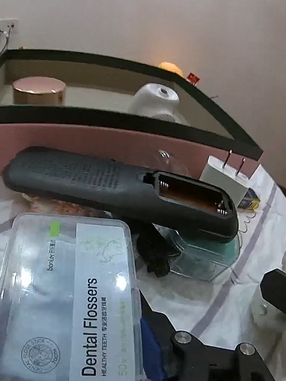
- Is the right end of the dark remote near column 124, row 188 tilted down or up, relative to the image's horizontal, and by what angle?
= down by 14°
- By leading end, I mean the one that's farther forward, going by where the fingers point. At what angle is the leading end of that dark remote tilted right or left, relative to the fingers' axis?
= left by 74°
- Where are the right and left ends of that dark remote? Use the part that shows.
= column 240, row 222 and column 3, row 165
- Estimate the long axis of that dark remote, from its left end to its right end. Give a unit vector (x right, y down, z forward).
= x=0.97, y=0.23, z=0.08
